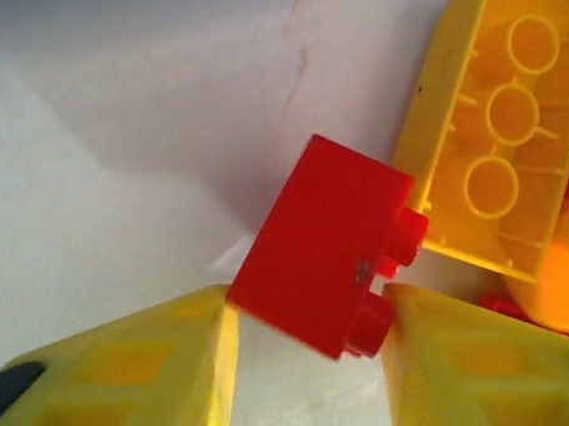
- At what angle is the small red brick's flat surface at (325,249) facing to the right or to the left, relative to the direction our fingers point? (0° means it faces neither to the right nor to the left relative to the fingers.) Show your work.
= Normal (right, down, forward): [-0.09, -0.04, -0.99]
Fingers: [0.04, -0.58, 0.81]
Result: 3° left
